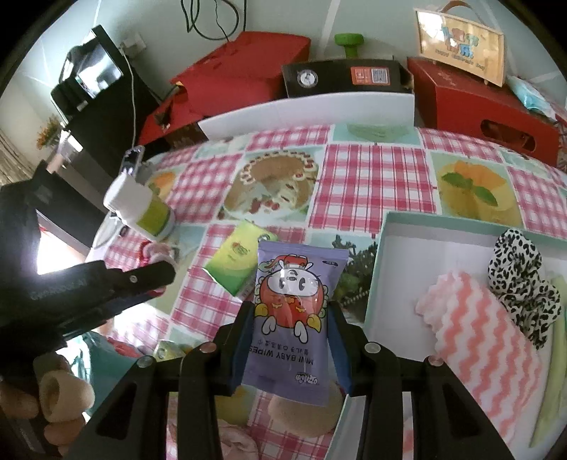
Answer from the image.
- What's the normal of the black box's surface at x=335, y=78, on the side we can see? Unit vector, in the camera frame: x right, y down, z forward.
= (-0.24, 0.62, -0.75)
